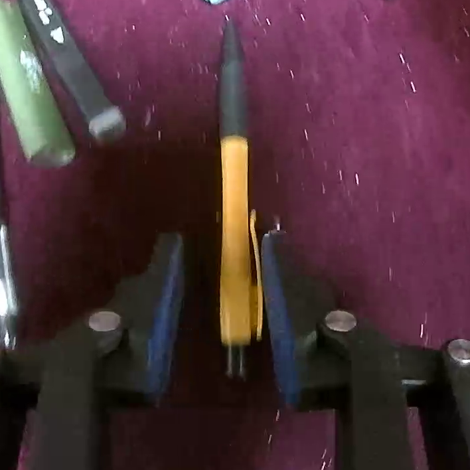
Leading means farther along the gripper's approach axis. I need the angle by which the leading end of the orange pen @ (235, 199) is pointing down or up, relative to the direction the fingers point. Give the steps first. Ends: upper (228, 20); lower (240, 376)
Axis, lower to upper (right, down, forward): x=-0.03, y=-0.98, z=0.17
Fingers: x=-0.04, y=-0.48, z=0.87
Result: 51° up.
